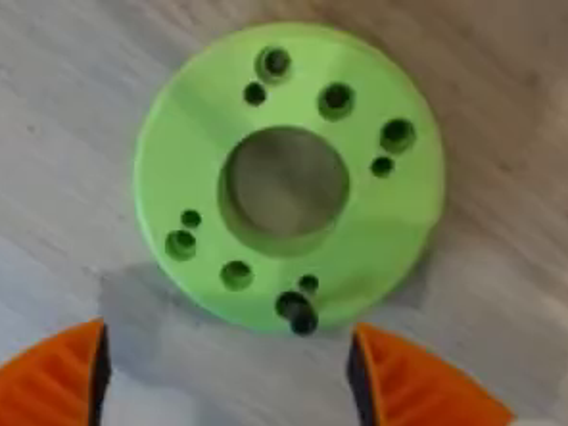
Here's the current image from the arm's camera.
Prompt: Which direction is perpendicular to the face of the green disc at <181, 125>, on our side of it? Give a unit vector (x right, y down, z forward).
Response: x=-0.03, y=0.30, z=-0.95

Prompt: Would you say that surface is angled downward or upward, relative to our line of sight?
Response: down

